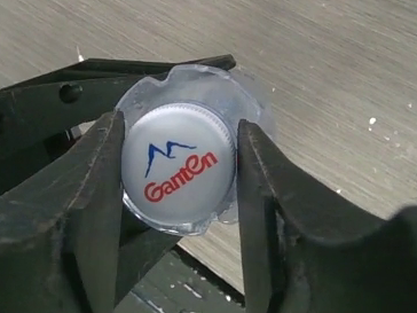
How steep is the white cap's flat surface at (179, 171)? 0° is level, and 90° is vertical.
23 deg
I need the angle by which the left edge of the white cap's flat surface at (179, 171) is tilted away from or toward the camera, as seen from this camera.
4 deg away
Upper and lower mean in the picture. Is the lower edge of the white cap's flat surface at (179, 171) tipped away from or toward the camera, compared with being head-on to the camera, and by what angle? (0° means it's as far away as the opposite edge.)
12 deg away
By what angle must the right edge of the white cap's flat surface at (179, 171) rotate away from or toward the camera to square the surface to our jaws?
turn it 3 deg away from the camera
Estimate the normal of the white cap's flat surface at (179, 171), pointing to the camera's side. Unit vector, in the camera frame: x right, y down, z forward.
[-0.01, 0.18, -0.98]
